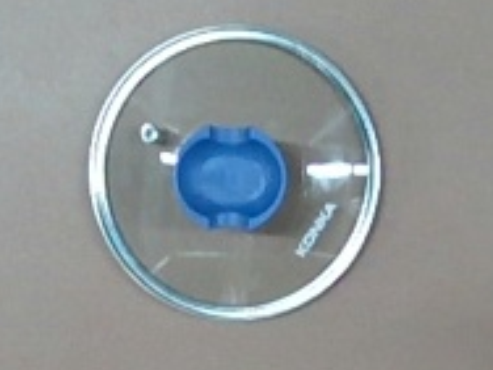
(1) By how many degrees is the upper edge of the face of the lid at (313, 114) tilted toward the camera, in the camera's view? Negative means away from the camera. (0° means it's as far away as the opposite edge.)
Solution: -4
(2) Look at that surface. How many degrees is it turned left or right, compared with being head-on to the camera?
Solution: 0 degrees
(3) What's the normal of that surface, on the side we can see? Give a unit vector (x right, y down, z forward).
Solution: [-0.06, 0.00, -1.00]
